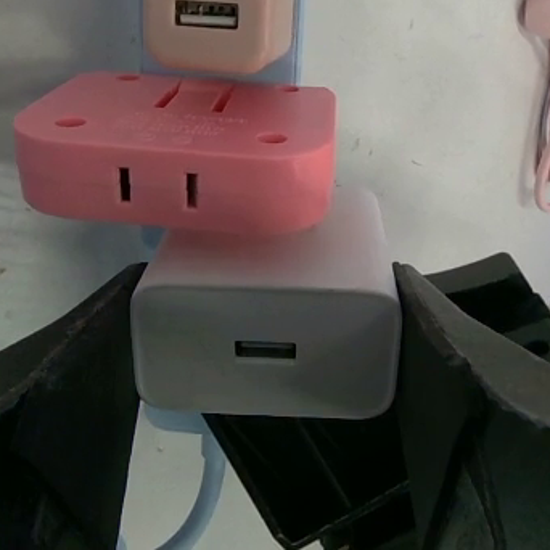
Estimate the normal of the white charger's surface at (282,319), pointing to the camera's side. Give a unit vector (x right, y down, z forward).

x=-0.08, y=0.49, z=-0.87

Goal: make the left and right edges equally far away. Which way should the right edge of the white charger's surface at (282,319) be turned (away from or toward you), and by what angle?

turn it away from me by 5°

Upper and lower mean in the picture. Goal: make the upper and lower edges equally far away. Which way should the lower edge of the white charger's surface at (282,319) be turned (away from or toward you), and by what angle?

turn it toward me by 33°

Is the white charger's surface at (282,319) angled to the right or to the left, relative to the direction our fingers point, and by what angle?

to the left by 3°

